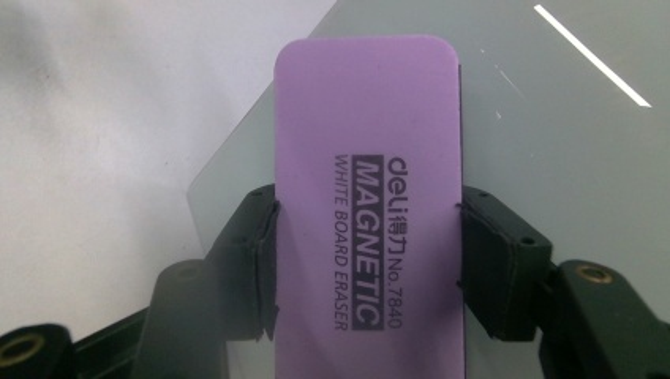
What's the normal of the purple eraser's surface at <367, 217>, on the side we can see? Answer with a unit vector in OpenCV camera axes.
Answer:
[-0.05, -0.06, -1.00]
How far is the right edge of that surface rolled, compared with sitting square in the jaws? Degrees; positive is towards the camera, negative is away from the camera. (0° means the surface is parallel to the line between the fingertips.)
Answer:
4
